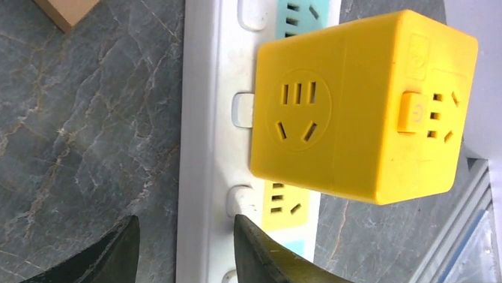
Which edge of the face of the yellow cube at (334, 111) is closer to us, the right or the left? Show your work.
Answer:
Normal (right, down, forward): (-0.72, 0.00, -0.69)
Result: Right.
